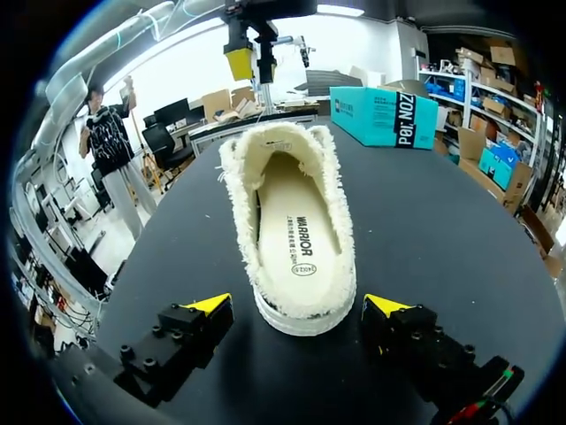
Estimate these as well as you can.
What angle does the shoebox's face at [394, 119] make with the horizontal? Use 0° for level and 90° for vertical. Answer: 89°
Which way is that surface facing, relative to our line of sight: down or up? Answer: down
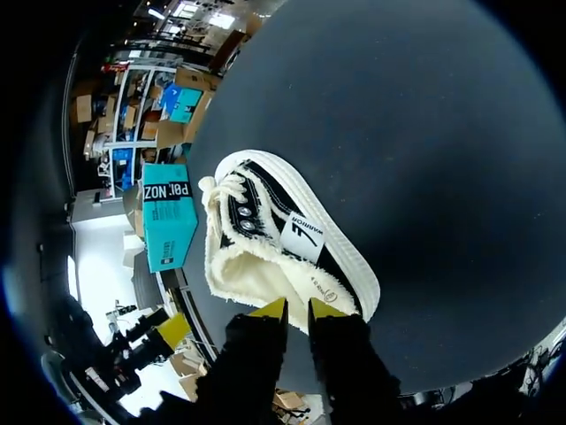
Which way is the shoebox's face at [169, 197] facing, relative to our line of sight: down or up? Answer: up
